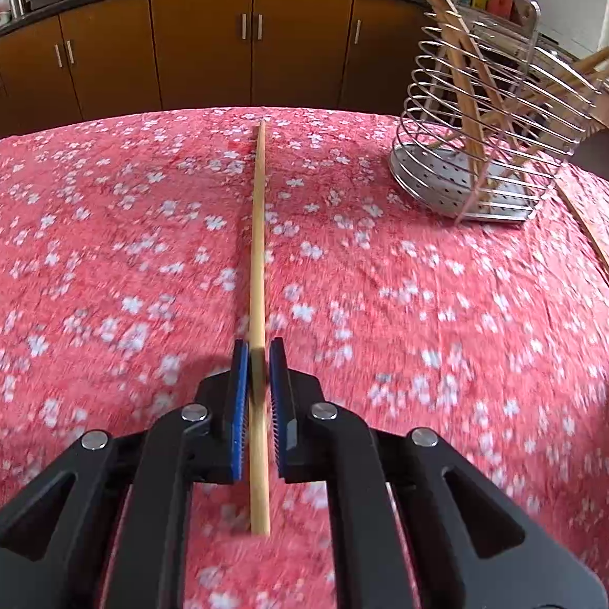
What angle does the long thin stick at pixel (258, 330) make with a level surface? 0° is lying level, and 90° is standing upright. 0 degrees.
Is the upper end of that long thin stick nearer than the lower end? No.
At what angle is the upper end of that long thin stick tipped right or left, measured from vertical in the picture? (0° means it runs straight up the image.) 0 degrees.
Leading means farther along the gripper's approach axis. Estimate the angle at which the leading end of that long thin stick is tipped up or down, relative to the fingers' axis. Up by 38 degrees.
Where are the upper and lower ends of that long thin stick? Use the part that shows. (259, 120) and (257, 535)
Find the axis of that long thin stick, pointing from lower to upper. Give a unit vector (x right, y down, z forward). x=-0.08, y=-0.86, z=0.50
